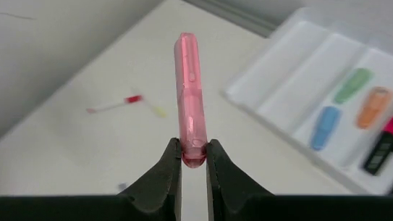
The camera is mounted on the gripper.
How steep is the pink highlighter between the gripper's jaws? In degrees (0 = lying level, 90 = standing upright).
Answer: 1 deg
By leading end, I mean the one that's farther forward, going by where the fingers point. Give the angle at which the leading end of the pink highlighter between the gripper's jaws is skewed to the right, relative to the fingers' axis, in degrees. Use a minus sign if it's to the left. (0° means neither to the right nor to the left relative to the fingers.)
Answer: -4
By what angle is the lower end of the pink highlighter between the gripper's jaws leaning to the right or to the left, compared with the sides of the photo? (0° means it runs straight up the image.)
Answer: 5 deg to the right
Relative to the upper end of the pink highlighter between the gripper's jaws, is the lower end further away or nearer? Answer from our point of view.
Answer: Nearer
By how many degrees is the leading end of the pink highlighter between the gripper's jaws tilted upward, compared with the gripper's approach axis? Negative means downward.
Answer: 7
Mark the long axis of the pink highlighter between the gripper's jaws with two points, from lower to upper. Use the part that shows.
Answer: (x=196, y=167) and (x=185, y=32)
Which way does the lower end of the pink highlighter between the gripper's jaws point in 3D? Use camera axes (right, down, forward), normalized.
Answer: [0.08, 0.84, -0.54]
